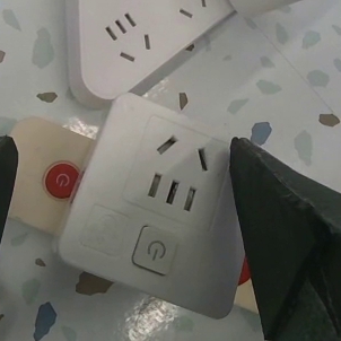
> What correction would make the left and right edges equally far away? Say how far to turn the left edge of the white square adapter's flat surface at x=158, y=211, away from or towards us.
Turn it 13 degrees away from us
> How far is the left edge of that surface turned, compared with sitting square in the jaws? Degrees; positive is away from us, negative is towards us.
-11
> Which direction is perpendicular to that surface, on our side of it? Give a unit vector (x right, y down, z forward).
x=0.26, y=-0.12, z=-0.96
